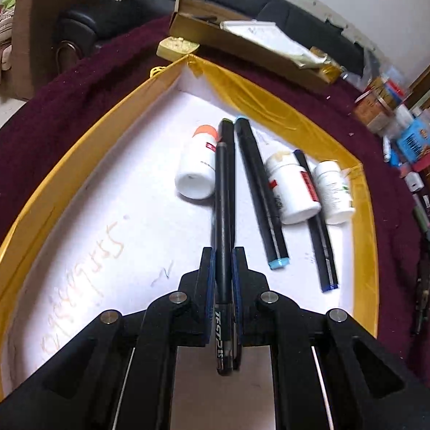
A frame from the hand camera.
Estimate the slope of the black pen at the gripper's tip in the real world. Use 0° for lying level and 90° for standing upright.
5°.
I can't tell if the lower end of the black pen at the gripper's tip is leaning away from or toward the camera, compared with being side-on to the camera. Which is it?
Toward the camera.
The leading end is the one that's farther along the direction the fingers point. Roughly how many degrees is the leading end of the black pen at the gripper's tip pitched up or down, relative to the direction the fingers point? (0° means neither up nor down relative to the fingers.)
39° up.
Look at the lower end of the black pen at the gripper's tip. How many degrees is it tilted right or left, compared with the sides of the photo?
1° right.
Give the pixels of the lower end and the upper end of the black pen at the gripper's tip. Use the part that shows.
226,374 and 221,141
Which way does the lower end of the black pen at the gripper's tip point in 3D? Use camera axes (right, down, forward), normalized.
(0.00, 0.86, -0.51)
